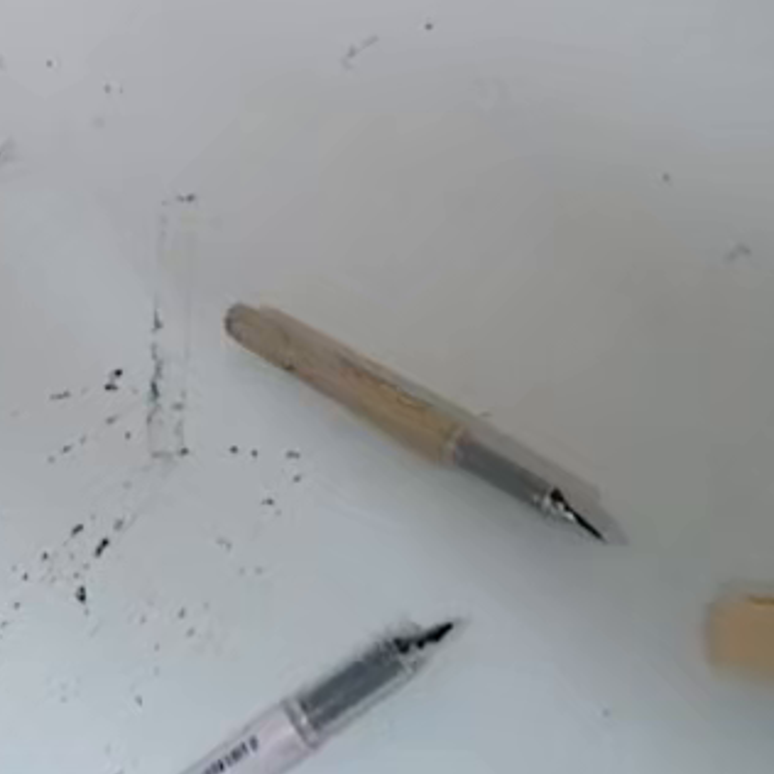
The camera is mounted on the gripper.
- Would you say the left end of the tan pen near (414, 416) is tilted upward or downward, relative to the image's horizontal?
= Up.
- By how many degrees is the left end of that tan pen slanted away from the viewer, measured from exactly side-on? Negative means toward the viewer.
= 33
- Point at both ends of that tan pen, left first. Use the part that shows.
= (227, 311) and (619, 530)
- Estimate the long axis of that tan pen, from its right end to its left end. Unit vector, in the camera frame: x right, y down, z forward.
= x=-0.74, y=-0.37, z=0.56
